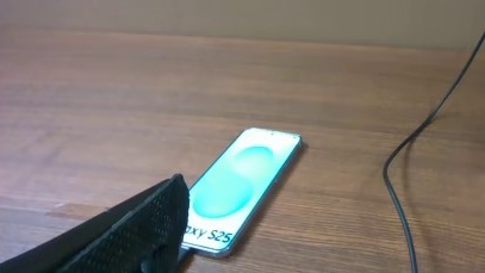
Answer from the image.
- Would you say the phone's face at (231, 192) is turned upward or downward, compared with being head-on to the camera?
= up
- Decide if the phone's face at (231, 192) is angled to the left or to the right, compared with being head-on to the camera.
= left
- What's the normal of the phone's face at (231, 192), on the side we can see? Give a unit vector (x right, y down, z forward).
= x=-0.19, y=-0.81, z=-0.55
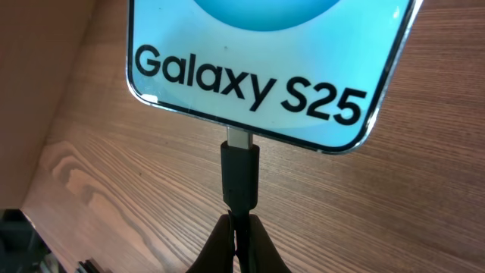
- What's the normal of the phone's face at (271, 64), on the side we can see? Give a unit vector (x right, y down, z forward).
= x=-0.25, y=0.24, z=-0.94
